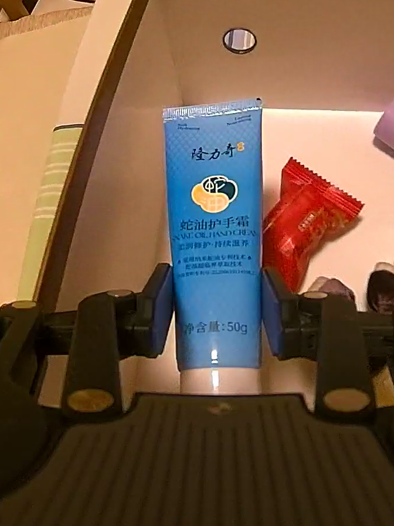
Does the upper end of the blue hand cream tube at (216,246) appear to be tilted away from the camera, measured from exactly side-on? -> yes
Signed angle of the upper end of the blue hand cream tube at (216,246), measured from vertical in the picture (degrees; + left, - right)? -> -1
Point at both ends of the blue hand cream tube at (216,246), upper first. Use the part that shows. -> (218,98) and (215,393)
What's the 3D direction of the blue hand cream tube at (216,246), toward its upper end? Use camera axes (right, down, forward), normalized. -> x=0.02, y=-0.98, z=0.19
